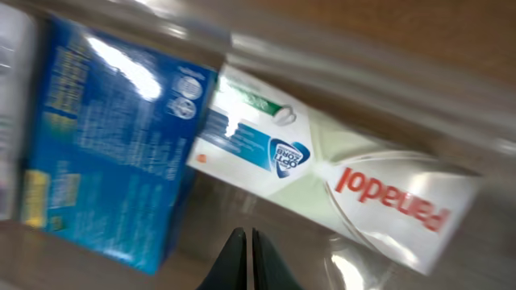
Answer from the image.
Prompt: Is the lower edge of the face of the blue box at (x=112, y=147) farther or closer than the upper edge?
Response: farther

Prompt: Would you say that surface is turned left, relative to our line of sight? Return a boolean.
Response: true

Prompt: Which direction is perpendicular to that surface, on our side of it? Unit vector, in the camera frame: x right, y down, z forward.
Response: [-0.12, 0.18, -0.98]

